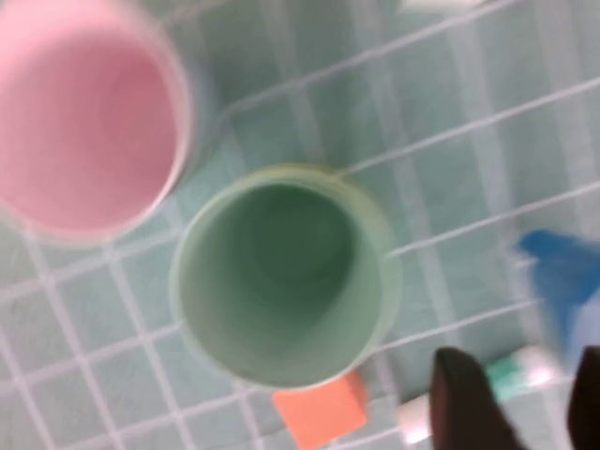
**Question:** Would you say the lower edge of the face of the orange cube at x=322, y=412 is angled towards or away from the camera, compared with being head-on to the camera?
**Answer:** Away

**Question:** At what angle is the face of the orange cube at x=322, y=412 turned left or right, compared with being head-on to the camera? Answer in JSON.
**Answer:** {"direction": "left", "degrees": 1}

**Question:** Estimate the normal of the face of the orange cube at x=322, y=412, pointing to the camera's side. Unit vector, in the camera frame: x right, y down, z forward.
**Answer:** [-0.05, 0.19, -0.98]

